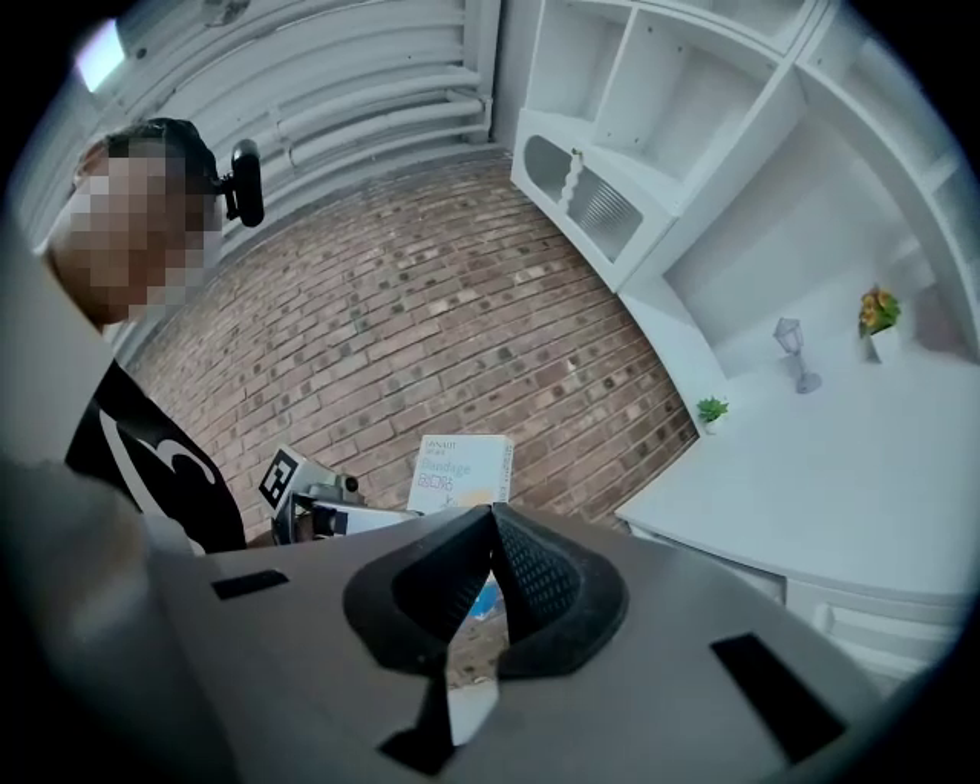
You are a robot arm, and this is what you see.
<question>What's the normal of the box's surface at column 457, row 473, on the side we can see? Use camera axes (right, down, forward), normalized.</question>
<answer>(-0.38, -0.41, -0.83)</answer>
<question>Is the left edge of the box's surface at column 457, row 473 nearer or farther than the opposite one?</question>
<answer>farther</answer>
